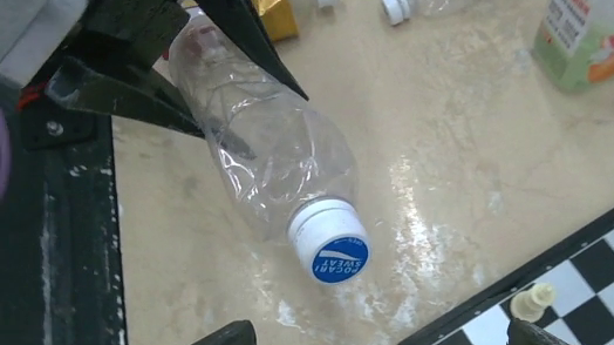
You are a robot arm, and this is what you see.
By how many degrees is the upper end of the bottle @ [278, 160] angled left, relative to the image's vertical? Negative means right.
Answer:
35
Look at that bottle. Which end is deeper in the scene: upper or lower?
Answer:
Upper.
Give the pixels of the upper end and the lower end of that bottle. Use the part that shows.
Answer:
[183, 23] and [357, 273]
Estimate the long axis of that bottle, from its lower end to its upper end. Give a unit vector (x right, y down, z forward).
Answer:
x=-0.44, y=-0.60, z=0.66
